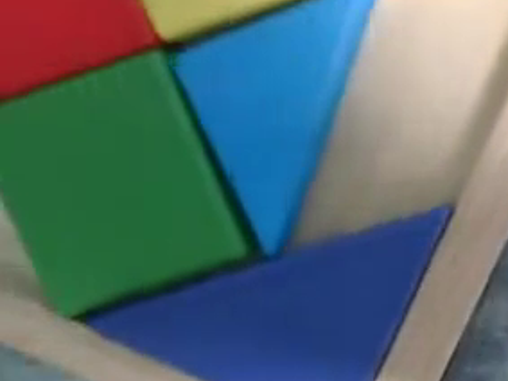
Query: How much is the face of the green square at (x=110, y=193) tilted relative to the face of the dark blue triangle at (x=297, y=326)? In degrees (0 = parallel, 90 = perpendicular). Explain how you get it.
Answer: Normal (right, down, forward): (-0.39, 0.09, -0.92)
Other normal: (-0.36, 0.10, -0.93)
Result: 2°.
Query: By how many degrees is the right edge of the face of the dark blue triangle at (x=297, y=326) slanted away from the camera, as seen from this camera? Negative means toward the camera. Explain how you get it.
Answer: Normal (right, down, forward): (-0.36, 0.10, -0.93)
Result: -19
